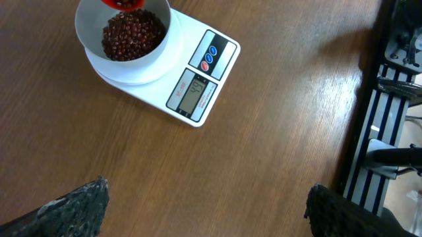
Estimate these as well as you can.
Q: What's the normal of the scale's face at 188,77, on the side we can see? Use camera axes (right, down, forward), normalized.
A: x=0.14, y=-0.12, z=-0.98
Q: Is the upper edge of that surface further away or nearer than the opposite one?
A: Further away.
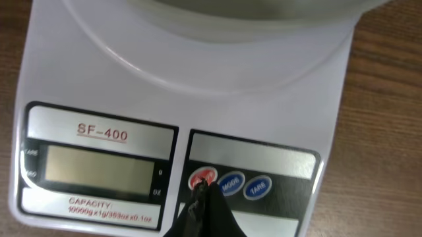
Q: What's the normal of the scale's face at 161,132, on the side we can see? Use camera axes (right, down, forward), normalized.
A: x=0.08, y=0.12, z=-0.99
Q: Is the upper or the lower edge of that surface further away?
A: The lower edge.
